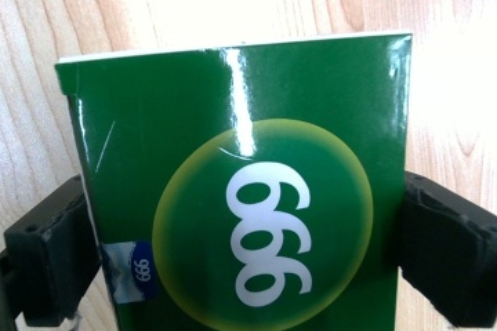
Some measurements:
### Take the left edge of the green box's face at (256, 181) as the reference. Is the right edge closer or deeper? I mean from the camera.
deeper

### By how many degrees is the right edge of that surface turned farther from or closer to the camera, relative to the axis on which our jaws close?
farther from the camera by 9°

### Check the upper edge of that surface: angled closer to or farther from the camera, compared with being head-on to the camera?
closer to the camera

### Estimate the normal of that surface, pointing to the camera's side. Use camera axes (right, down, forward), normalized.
(0.25, 0.22, -0.94)

